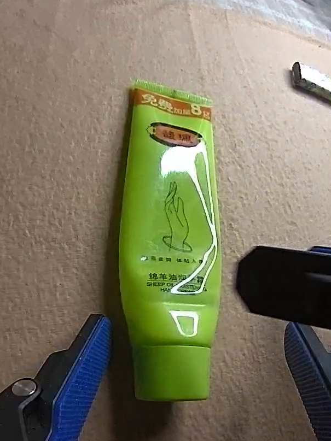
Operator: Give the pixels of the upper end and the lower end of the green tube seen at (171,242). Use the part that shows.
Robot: (177,81) and (169,402)
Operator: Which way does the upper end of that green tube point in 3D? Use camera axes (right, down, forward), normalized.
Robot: [0.03, -0.86, 0.51]
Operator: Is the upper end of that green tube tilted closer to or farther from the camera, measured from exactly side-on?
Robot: farther
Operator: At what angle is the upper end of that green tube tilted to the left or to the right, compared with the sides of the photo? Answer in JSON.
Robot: {"direction": "right", "degrees": 1}
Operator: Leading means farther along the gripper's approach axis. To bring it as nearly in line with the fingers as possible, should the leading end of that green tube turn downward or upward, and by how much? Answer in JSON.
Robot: {"turn": "down", "degrees": 46}
